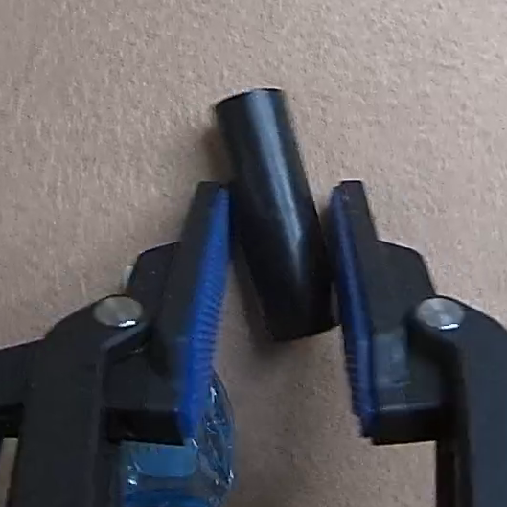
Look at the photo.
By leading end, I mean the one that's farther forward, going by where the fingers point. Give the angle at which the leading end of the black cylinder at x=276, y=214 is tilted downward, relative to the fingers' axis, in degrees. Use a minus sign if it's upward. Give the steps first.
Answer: Ends: upper x=248, y=90; lower x=305, y=337
Axis, lower to upper (right, down, forward): [-0.22, -0.97, -0.07]
Fingers: [0.04, -0.57, 0.82]
Result: -59
